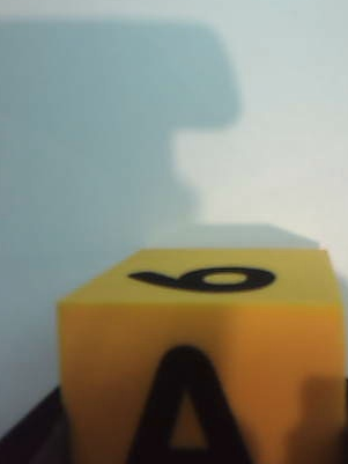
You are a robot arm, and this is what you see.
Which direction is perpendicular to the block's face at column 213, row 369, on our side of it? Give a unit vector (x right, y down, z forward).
x=-0.13, y=0.19, z=-0.97
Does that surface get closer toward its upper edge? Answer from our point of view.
Yes
